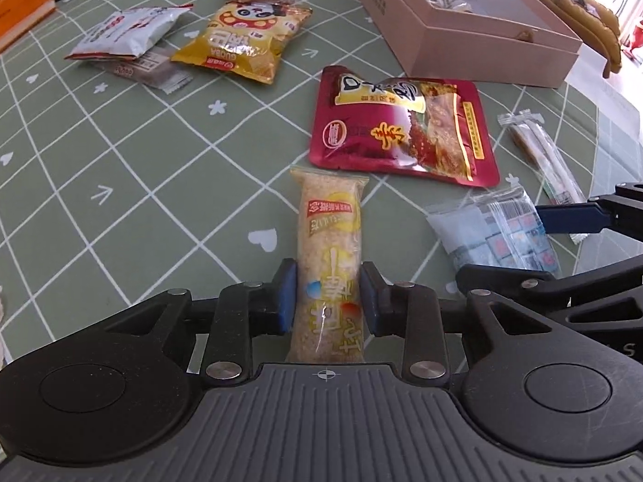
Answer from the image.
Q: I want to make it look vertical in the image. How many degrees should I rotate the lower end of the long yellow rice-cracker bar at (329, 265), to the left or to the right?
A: turn it 2 degrees right
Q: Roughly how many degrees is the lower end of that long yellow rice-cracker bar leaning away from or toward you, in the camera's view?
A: 22 degrees toward
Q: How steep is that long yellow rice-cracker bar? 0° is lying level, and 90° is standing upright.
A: 1 degree
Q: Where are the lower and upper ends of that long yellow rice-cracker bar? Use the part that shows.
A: (326, 363) and (332, 166)
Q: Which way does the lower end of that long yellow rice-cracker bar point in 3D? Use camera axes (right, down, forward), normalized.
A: x=-0.04, y=0.91, z=-0.41
